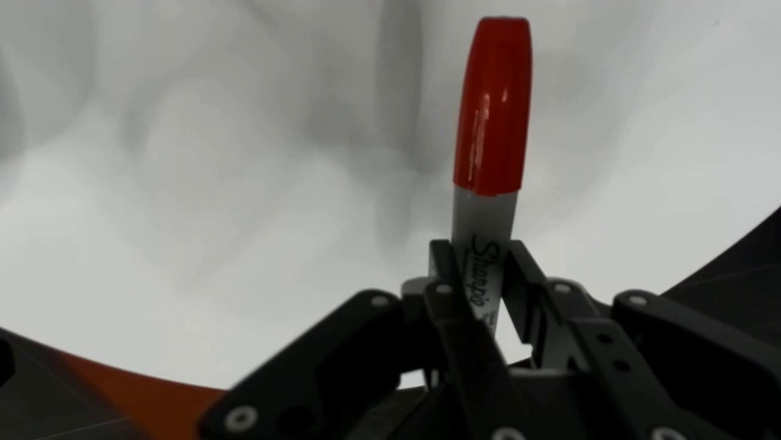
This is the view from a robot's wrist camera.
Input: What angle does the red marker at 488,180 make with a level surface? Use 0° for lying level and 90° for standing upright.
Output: 13°.
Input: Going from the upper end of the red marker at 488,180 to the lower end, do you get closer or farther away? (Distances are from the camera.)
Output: Farther away.
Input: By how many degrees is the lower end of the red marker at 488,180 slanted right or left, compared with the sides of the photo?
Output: 6° left.
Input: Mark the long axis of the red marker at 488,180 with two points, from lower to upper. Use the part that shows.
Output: 474,330 and 504,18
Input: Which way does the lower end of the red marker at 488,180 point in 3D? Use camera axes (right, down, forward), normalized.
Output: (-0.01, 0.93, 0.36)
